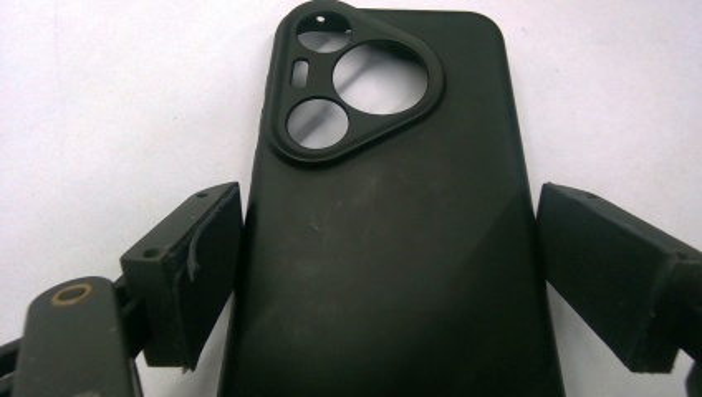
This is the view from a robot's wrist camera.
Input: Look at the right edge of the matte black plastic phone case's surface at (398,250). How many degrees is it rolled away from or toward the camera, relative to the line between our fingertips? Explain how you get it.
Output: Normal (right, down, forward): x=0.01, y=-0.37, z=-0.93
Line between the fingertips: x=1.00, y=0.00, z=0.00
Result: 1 degree away
